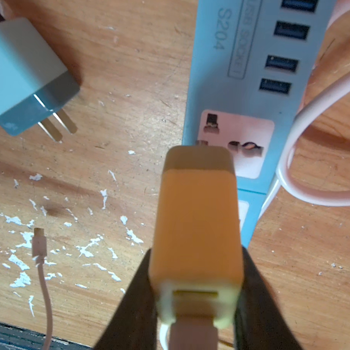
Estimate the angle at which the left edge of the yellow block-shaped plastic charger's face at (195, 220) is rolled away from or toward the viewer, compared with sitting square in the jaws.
2° away from the viewer
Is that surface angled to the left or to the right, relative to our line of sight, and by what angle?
3° to the left
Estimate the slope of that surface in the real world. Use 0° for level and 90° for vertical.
71°
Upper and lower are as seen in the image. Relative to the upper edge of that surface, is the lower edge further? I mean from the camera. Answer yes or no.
No
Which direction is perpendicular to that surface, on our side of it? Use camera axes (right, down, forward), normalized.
x=-0.11, y=-0.49, z=-0.86
